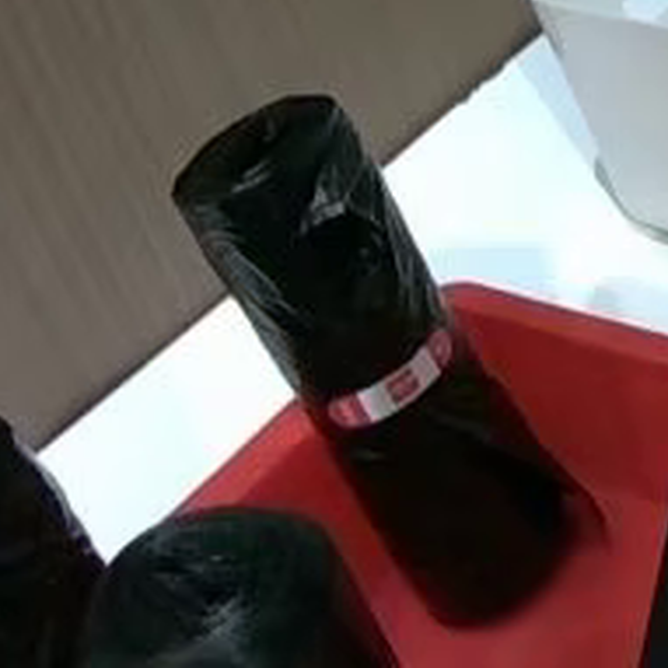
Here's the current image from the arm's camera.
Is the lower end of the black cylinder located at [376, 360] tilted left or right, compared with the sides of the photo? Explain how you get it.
Ends: lower [526, 599]; upper [231, 126]
Result: right
